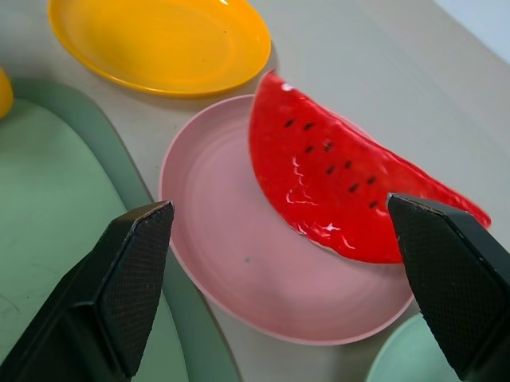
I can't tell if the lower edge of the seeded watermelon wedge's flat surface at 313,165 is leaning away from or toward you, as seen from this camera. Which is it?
Away from me
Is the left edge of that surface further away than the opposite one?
Yes
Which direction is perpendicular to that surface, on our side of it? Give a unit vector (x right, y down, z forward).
[-0.36, 0.28, -0.89]
